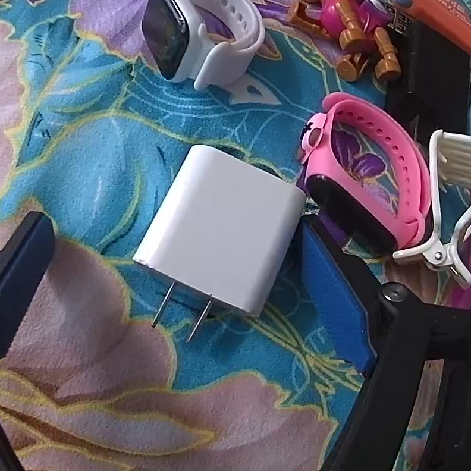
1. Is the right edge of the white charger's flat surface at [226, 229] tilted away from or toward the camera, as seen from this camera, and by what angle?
away by 11 degrees
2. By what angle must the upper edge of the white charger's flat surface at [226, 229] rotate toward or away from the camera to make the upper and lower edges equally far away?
turn it toward the camera by 10 degrees
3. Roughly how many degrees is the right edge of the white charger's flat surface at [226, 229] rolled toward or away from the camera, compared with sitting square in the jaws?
away by 1 degree
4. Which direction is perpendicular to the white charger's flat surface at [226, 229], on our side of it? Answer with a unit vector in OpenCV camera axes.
x=0.20, y=-0.16, z=-0.97
